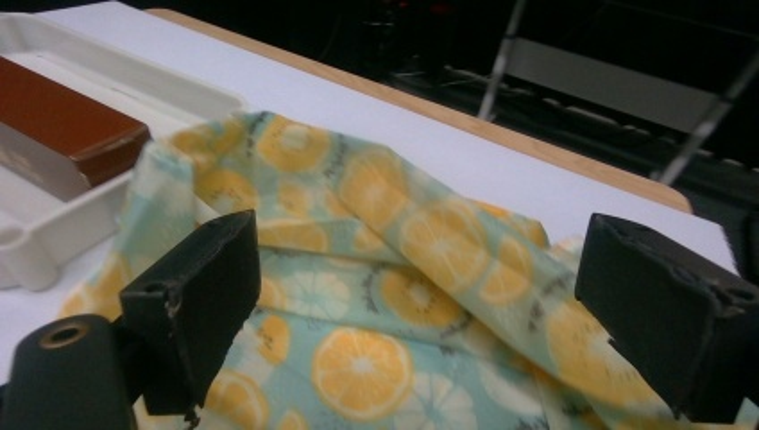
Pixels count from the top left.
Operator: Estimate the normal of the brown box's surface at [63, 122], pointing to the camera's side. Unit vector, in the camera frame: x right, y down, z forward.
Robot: (0.11, -0.72, -0.68)
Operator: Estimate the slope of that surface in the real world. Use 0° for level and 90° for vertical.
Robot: 2°
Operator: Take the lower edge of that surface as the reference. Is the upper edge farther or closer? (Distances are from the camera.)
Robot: farther
